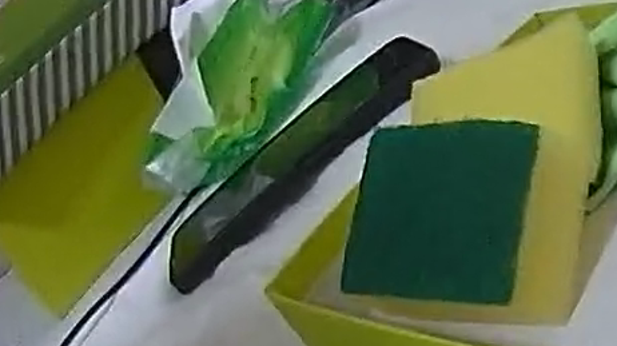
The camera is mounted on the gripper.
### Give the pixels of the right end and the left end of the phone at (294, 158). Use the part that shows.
(430, 45) and (168, 282)

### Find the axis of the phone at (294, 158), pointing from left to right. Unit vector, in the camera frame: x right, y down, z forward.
(0.76, -0.65, -0.01)

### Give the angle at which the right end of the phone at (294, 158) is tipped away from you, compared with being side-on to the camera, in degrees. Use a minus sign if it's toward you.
-1

